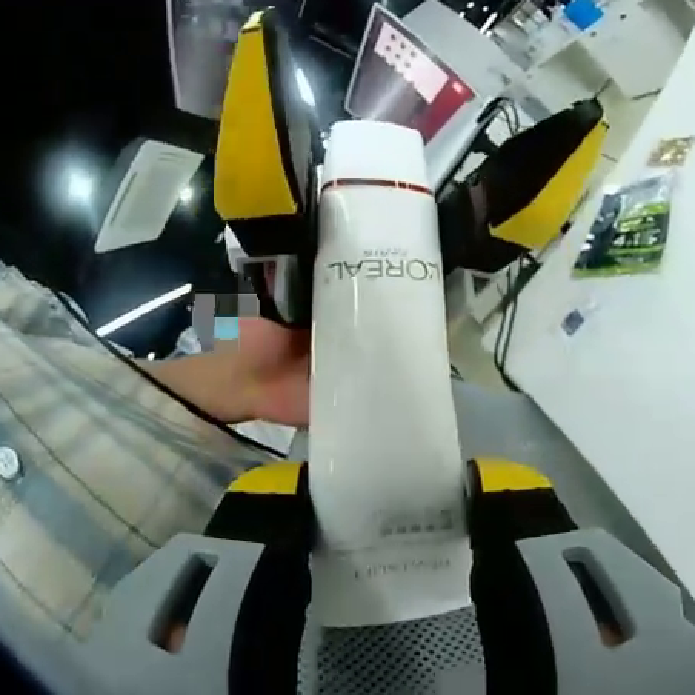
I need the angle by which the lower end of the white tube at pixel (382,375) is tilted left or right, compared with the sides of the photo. right by 3 deg
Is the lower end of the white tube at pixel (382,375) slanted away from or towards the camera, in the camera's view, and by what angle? towards by 8 deg
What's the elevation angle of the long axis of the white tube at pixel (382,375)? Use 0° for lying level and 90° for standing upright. 33 deg
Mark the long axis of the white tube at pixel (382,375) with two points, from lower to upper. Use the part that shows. (396,626) and (372,120)
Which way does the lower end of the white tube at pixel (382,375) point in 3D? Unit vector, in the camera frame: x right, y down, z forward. [0.02, 0.99, -0.16]
